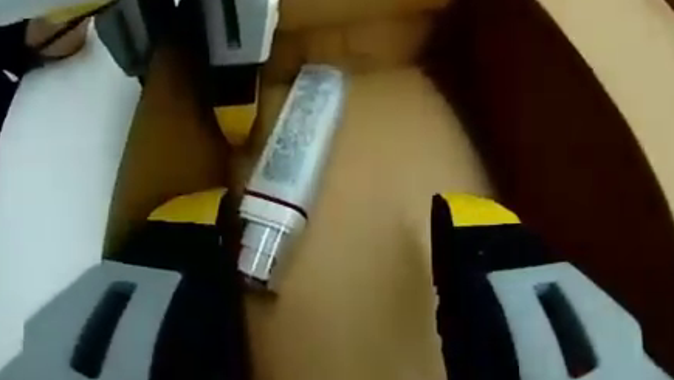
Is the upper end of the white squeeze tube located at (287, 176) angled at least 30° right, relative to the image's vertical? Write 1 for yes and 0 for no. 0
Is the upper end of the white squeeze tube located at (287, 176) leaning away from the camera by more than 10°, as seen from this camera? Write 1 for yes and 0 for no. 1
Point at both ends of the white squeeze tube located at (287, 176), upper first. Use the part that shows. (324, 65) and (250, 285)
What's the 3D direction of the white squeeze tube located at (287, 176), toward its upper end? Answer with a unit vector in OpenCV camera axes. [0.24, -0.93, 0.29]
